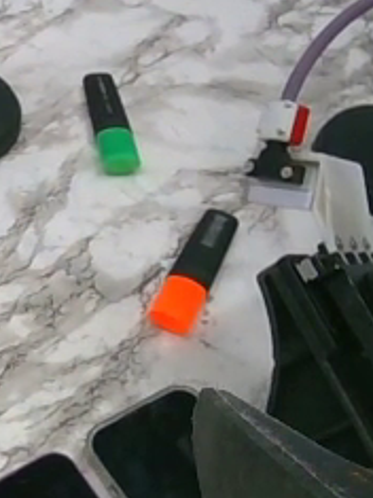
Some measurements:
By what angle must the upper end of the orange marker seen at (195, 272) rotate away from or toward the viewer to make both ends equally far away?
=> Turn it 44° toward the viewer
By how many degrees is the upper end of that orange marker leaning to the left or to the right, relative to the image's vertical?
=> 27° right
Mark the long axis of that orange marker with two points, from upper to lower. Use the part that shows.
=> (225, 213) and (166, 330)
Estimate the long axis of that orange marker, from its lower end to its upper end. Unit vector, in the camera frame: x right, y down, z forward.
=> [0.32, -0.63, 0.70]
